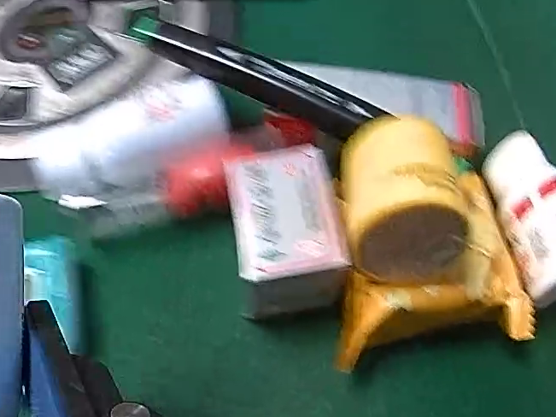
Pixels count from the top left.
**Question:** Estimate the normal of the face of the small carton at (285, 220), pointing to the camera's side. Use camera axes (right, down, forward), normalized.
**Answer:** [0.03, -0.50, -0.86]

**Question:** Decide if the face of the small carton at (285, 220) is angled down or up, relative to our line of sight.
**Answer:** up

